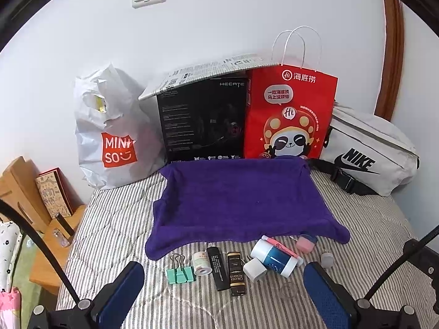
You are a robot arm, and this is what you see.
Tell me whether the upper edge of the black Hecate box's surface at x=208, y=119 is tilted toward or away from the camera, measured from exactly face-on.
toward the camera

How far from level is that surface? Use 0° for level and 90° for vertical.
90 degrees

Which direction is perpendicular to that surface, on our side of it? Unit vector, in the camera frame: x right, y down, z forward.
[0.10, 0.54, -0.83]

